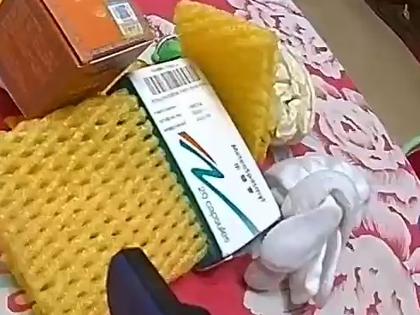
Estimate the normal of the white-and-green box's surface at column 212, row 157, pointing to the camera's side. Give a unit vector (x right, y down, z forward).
x=0.64, y=-0.43, z=-0.64

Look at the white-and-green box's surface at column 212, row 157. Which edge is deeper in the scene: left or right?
Right

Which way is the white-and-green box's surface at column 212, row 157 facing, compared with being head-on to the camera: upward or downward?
Up

